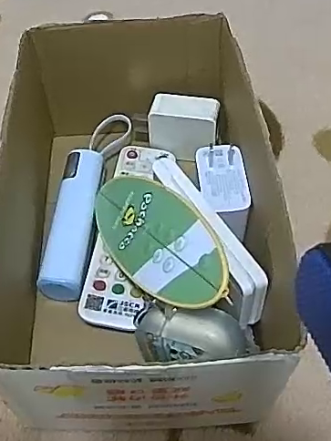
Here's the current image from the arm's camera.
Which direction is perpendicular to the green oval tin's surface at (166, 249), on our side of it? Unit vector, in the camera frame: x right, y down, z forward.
[-0.74, -0.30, -0.59]
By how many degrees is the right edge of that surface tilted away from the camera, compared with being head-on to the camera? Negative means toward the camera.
-51
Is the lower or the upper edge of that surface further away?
upper
